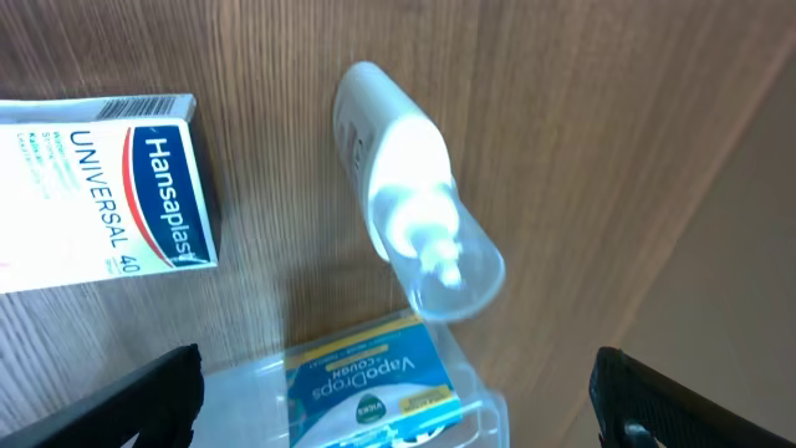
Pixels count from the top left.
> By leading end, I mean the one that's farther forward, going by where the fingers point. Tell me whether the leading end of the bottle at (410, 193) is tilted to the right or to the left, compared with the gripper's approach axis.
left
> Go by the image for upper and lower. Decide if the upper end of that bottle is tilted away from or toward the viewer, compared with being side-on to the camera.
away
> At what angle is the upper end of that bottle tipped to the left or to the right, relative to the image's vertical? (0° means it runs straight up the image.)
23 deg left
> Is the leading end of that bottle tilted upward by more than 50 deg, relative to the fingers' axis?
no
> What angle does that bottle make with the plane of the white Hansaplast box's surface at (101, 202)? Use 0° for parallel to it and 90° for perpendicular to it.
66 deg
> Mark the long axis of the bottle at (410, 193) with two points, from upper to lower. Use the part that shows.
(354, 64) and (464, 318)
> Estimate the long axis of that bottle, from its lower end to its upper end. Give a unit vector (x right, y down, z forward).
(-0.32, -0.81, 0.49)
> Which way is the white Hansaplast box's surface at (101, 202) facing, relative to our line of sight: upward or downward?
down
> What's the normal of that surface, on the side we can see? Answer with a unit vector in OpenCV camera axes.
(0.26, 0.53, -0.80)
